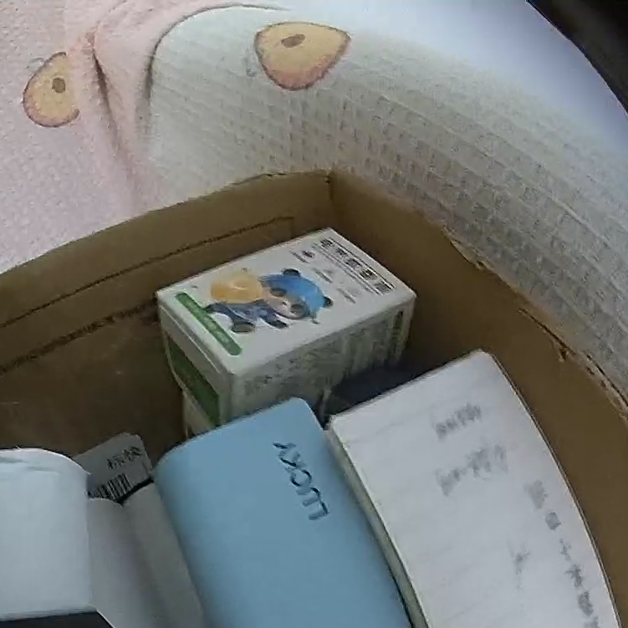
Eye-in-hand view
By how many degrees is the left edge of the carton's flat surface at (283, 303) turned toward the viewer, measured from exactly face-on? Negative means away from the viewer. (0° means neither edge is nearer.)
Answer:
3
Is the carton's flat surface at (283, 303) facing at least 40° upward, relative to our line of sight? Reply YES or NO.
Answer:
YES
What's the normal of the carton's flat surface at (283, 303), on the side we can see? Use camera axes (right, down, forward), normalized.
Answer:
[0.08, -0.75, -0.66]
